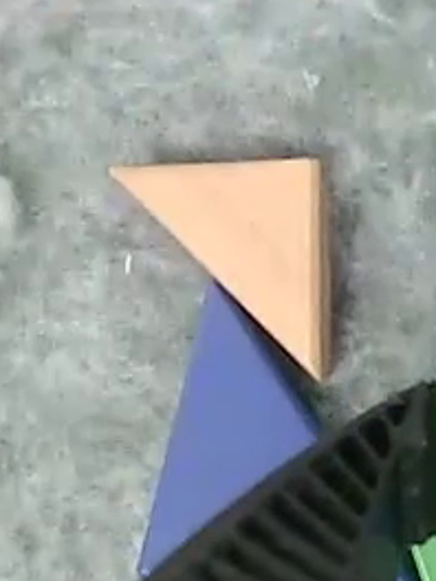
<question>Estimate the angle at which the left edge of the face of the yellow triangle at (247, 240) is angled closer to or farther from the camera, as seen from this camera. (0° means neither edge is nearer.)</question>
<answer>farther by 19 degrees</answer>
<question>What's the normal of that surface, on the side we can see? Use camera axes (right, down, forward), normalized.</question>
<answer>x=-0.36, y=0.04, z=-0.93</answer>
